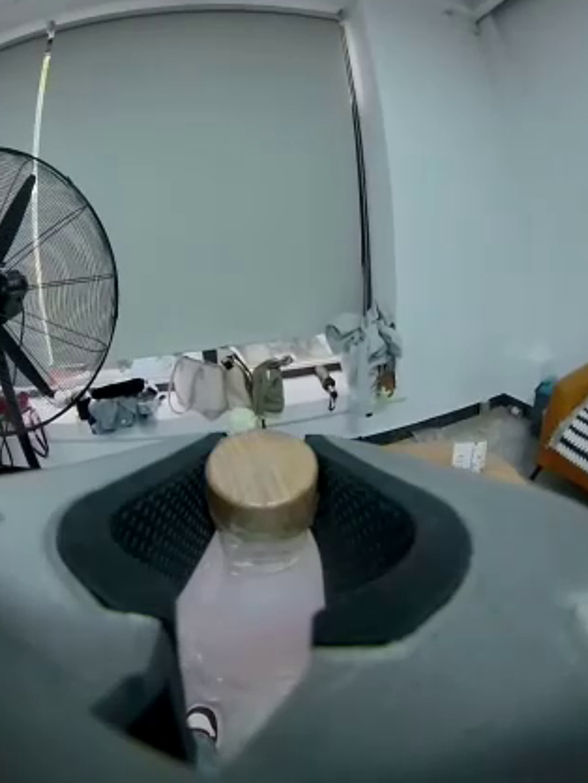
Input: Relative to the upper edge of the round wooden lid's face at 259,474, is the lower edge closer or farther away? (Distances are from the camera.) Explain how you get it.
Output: Normal (right, down, forward): x=0.02, y=-0.73, z=-0.68
Result: Closer
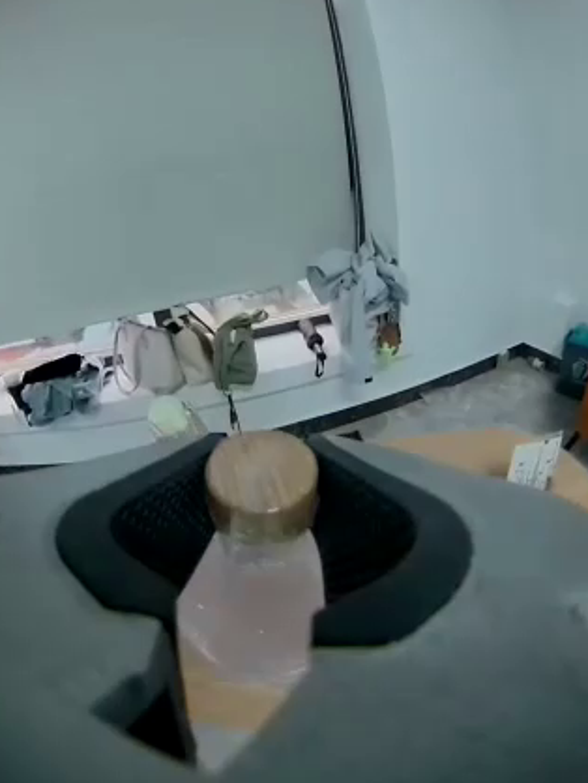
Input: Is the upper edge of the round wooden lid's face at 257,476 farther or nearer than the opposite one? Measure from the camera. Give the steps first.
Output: Normal (right, down, forward): x=0.01, y=-0.62, z=-0.78
Result: Farther
